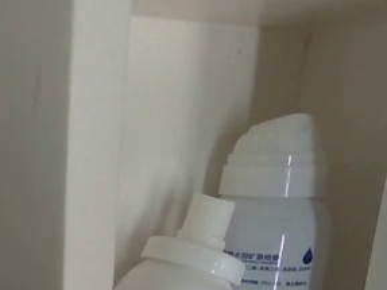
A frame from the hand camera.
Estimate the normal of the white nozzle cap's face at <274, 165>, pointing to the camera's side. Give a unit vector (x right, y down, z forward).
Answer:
[-0.63, 0.00, -0.78]
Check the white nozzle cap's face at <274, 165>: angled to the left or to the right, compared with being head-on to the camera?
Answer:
Left
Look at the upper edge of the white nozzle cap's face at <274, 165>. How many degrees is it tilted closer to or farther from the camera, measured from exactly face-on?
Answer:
Closer by 1 deg
